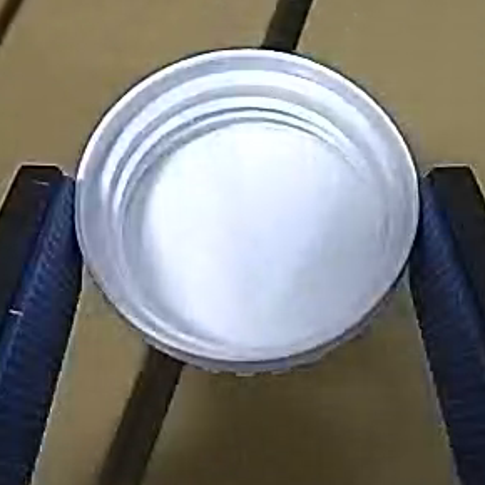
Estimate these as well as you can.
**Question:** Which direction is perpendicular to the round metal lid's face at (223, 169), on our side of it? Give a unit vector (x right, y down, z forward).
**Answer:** (-0.11, -0.23, -0.97)

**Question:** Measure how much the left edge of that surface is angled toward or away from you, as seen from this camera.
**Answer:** 8° away from me

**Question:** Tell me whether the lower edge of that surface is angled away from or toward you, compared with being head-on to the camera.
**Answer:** Toward me

